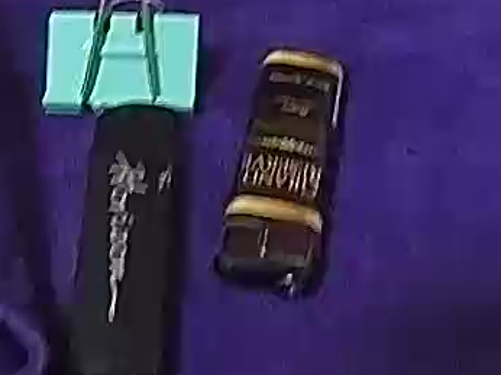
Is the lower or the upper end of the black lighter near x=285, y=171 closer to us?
the lower end

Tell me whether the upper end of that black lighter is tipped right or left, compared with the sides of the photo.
right

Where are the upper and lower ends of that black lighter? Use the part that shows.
x=307, y=52 and x=262, y=290

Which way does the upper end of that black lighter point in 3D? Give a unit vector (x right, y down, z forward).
[0.16, -0.74, 0.66]

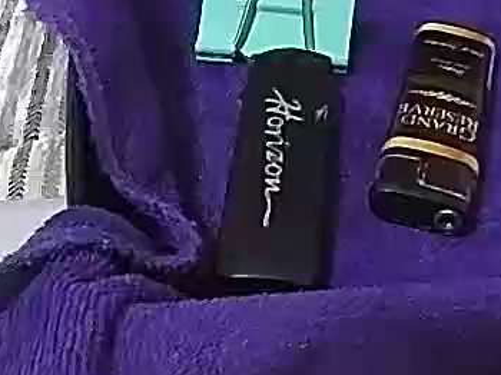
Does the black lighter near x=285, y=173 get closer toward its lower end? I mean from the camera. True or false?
true

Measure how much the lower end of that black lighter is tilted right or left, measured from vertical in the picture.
left by 7°

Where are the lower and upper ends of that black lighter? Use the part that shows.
x=271, y=298 and x=300, y=49

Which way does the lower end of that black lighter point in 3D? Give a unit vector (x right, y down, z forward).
[-0.10, 0.69, -0.72]

